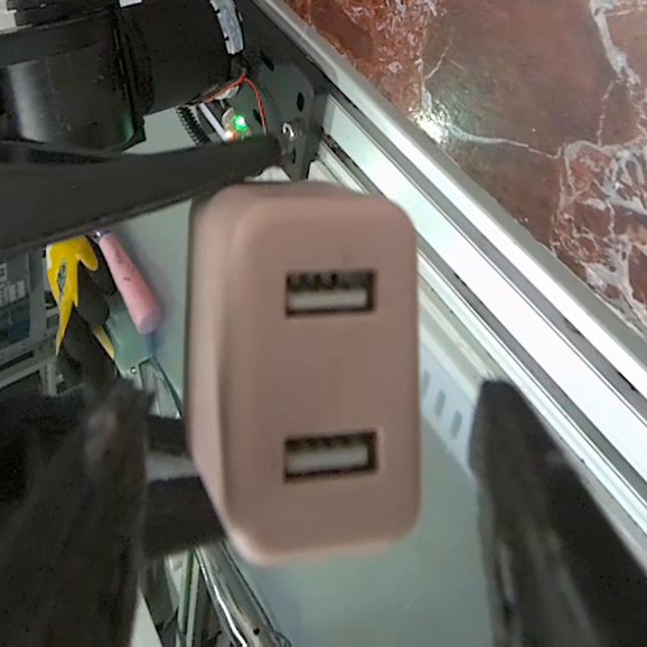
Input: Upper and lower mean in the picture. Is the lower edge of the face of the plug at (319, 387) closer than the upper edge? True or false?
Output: False
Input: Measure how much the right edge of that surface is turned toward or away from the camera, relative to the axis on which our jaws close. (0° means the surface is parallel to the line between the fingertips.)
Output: 10 deg away
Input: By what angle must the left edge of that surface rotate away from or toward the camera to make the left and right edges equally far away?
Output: Turn it 13 deg away from the camera
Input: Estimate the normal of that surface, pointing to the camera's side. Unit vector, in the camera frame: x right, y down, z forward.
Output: [0.22, 0.23, -0.95]
